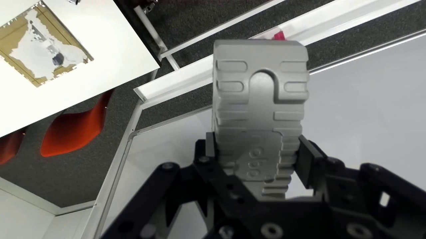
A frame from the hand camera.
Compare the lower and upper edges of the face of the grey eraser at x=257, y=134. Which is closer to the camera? Upper.
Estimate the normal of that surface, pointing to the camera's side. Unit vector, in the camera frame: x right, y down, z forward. [0.05, 0.34, -0.94]
